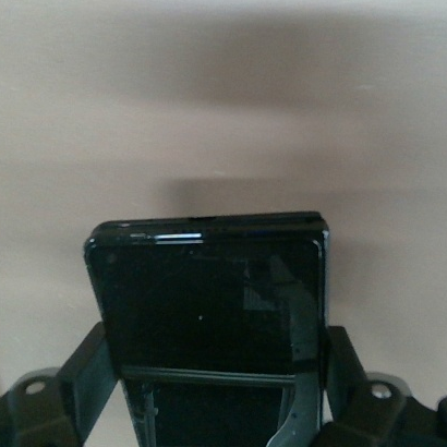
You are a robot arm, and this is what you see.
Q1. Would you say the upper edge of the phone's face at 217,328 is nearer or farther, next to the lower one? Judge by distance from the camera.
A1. nearer

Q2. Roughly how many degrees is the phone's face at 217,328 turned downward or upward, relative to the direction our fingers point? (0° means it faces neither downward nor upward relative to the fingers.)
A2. down by 16 deg

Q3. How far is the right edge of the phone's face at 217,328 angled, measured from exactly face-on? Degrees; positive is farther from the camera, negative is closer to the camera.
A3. -9

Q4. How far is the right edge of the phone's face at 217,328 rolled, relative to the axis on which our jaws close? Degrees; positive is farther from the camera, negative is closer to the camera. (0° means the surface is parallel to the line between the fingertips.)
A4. -3

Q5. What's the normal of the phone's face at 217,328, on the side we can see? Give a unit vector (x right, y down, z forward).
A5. x=-0.11, y=0.46, z=-0.88

